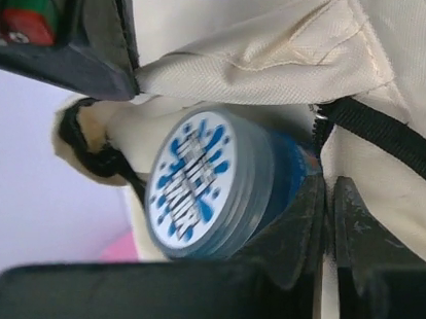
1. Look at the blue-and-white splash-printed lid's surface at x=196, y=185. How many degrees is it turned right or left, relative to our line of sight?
50° left
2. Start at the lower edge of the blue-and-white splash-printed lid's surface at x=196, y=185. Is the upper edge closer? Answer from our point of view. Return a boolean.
false
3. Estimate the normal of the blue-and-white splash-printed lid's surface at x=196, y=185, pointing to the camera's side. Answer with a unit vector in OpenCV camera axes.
x=-0.72, y=-0.23, z=-0.65
